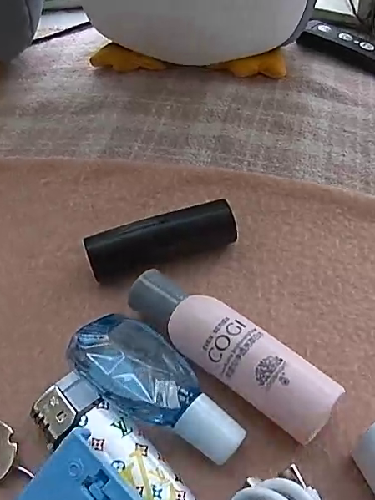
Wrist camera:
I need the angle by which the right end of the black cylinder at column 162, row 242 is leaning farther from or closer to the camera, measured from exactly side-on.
5 degrees farther
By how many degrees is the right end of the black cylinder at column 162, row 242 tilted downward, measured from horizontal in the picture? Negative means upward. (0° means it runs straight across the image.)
-17
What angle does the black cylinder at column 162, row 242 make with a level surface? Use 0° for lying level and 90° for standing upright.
3 degrees
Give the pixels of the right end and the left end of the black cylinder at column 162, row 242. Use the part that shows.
column 236, row 220 and column 89, row 266
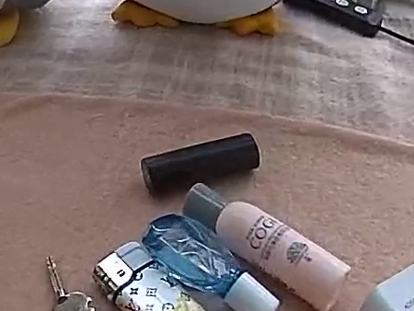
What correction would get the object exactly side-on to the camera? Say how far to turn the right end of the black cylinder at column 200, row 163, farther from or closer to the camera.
turn it 16 degrees closer to the camera
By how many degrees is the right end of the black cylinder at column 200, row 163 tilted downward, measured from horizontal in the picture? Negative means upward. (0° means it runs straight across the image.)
-15
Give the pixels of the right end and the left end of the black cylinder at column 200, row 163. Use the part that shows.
column 258, row 148 and column 143, row 178
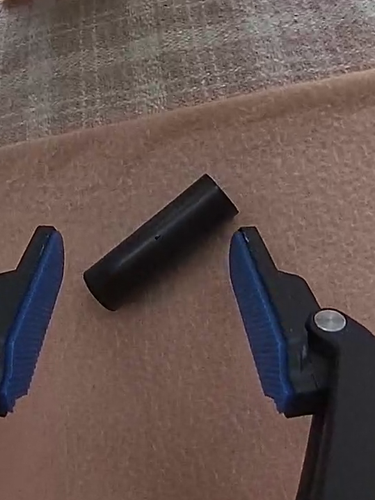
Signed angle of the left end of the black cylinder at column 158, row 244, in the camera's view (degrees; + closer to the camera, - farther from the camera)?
-7
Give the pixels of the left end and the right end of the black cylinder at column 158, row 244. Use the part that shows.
column 94, row 297 and column 220, row 188
